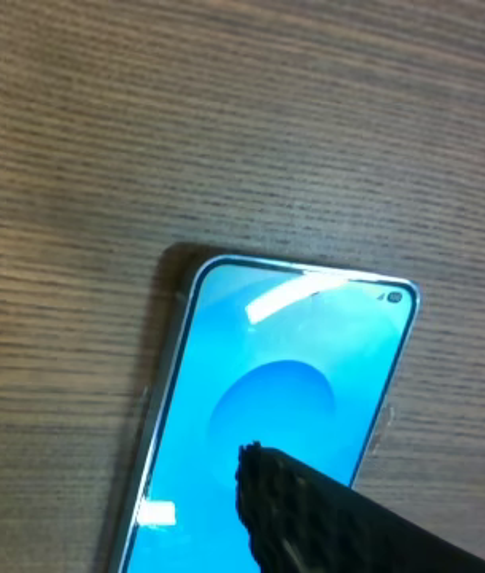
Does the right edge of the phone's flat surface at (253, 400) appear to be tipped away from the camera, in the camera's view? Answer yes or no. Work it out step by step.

Normal (right, down, forward): (0.53, 0.27, -0.80)
Result: yes

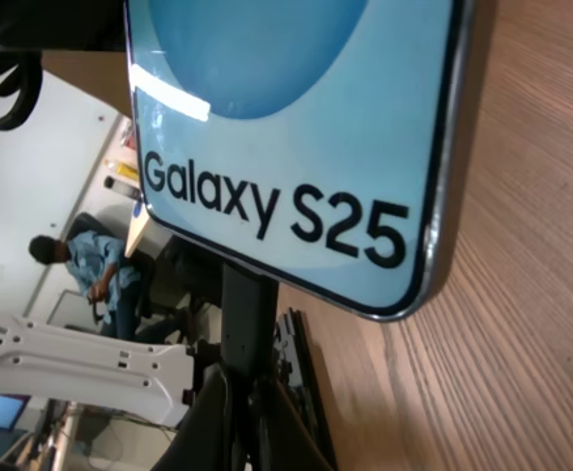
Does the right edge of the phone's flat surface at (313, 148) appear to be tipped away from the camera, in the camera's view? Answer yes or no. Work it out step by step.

Normal (right, down, forward): (-0.64, 0.23, -0.74)
Result: no

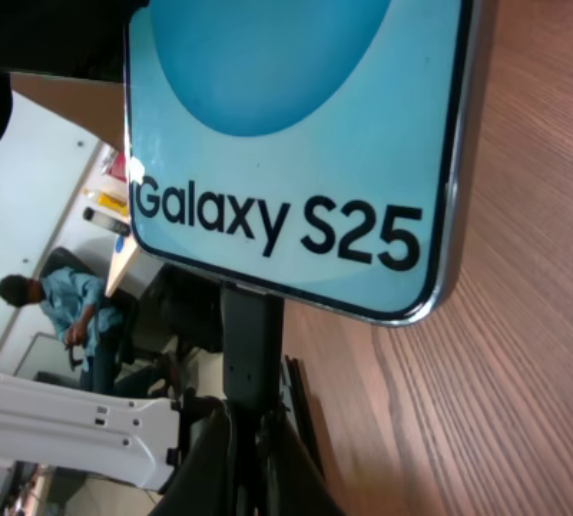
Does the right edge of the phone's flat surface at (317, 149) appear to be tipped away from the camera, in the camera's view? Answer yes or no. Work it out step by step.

Normal (right, down, forward): (-0.56, 0.13, -0.82)
Result: no

